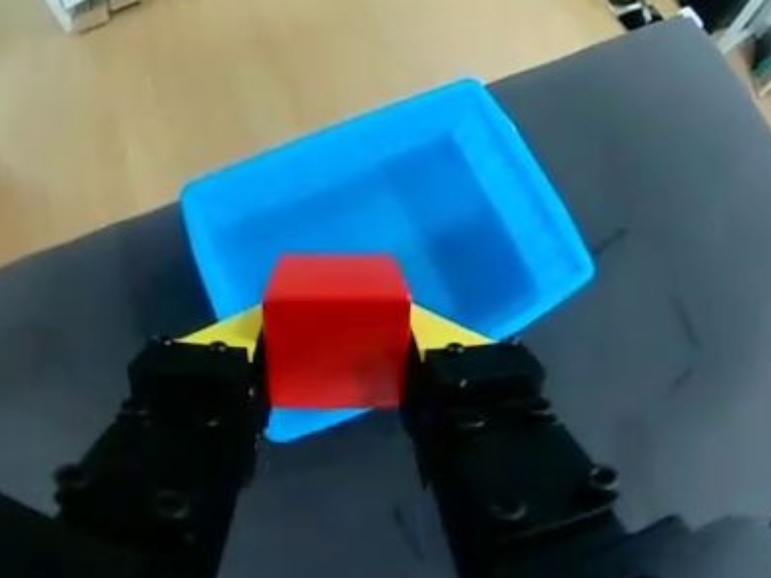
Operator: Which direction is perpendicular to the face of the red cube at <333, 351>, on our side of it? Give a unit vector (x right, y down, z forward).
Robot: (0.10, 0.39, -0.91)
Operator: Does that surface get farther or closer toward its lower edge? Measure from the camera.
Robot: Farther
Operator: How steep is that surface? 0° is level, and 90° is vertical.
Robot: 32°
